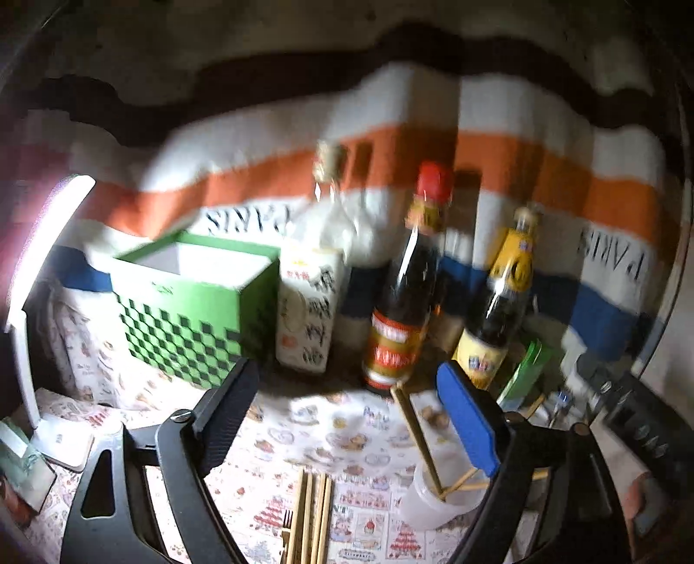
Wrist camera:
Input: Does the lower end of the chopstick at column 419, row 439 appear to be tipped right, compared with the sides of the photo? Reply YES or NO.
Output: YES
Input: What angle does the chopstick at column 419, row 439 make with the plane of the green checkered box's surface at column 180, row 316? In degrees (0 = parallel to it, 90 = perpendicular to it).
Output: 19°.
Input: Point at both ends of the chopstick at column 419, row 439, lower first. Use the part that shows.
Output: column 442, row 494 and column 396, row 384
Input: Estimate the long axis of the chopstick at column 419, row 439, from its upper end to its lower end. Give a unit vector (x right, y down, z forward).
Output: (0.40, 0.92, -0.04)
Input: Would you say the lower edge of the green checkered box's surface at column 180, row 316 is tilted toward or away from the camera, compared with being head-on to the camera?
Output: Away.
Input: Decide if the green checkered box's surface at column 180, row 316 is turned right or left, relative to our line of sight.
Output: Left.
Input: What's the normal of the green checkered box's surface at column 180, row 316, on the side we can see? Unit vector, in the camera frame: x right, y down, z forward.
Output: (-0.08, 0.36, -0.93)
